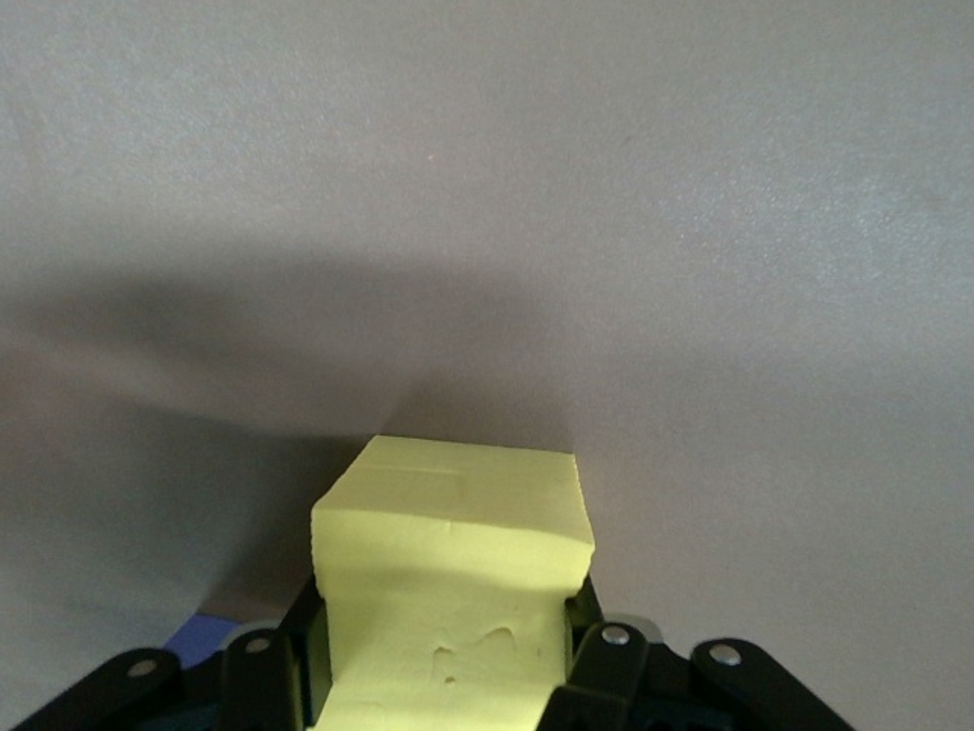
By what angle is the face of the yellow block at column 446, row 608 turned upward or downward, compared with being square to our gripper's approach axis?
Down by 2 degrees.
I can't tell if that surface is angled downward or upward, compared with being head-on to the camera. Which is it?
Down.
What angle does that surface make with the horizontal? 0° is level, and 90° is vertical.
3 degrees.
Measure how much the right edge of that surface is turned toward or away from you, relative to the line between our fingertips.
Toward by 3 degrees.
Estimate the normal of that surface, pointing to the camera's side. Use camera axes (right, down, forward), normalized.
(-0.04, 0.15, -0.99)
